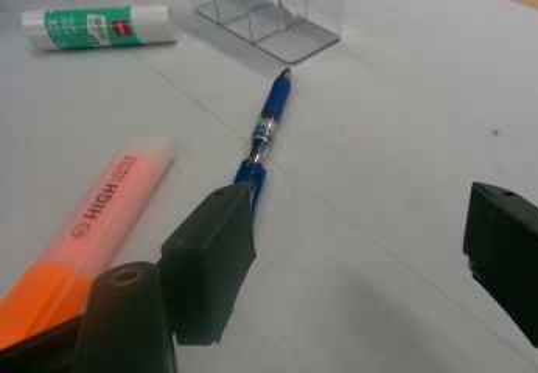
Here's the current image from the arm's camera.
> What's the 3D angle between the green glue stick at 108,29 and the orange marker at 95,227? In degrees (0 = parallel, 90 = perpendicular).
72°.
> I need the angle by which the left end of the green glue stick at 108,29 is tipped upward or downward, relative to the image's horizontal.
2° down.
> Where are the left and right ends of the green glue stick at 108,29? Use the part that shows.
25,32 and 177,27
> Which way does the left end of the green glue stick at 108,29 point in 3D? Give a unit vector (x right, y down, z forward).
[-0.99, 0.11, 0.02]
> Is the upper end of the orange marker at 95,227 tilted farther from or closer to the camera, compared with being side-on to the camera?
Farther.
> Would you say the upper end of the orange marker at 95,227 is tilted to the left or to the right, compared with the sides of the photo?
Right.
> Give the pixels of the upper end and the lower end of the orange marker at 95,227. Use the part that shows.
158,131 and 11,351
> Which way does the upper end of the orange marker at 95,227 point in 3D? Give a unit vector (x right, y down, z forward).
[0.24, -0.78, 0.58]
